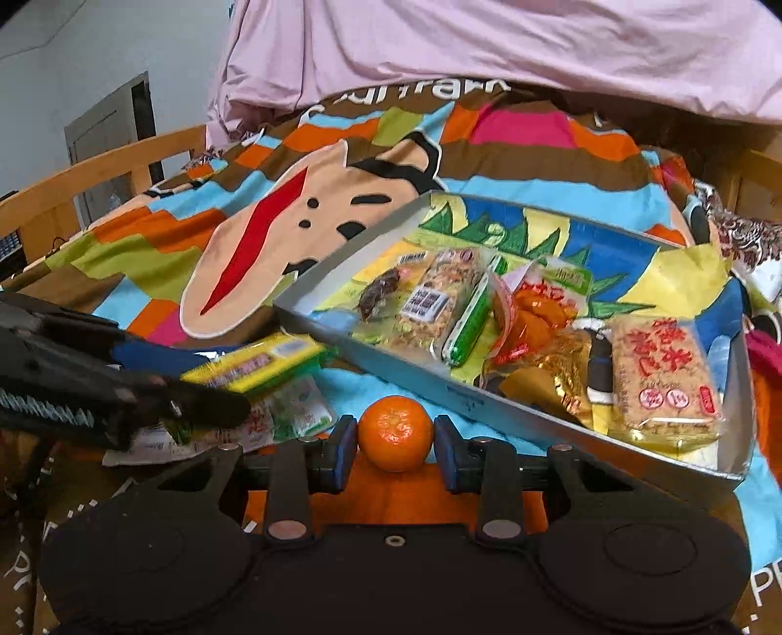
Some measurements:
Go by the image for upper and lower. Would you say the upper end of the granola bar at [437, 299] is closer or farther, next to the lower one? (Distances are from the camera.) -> farther
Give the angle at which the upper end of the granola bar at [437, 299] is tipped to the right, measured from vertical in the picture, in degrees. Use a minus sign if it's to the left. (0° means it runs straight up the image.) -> 30
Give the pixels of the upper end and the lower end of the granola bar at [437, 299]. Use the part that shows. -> [470, 243] and [404, 356]
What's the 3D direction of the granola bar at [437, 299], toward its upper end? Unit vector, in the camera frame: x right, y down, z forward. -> [0.43, -0.63, 0.64]
